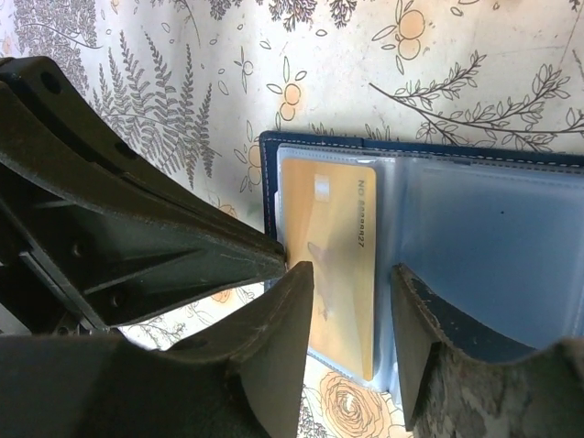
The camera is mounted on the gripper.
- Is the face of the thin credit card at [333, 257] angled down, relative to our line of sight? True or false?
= true
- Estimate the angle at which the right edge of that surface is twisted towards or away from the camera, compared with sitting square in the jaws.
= 40° towards
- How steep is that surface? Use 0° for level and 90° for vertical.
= 5°
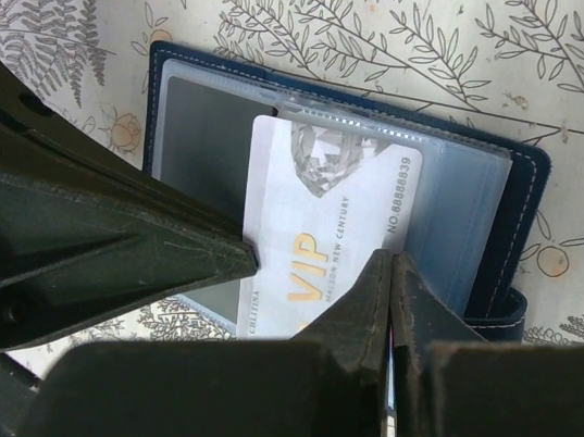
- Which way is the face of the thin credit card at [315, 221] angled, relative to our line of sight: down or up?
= down
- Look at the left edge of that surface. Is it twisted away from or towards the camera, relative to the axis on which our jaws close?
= away
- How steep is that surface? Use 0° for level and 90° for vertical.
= 11°
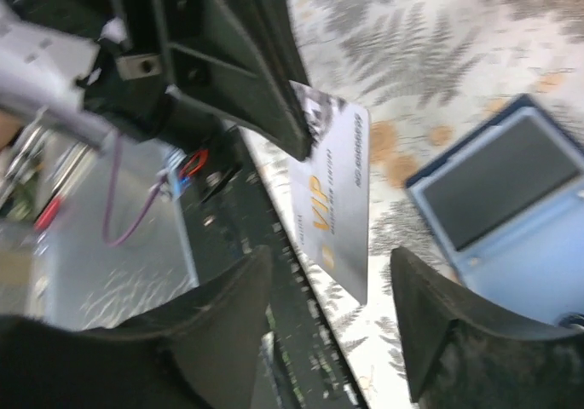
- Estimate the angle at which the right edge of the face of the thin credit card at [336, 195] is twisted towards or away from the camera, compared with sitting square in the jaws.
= 51° towards
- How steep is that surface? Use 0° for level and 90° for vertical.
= 43°
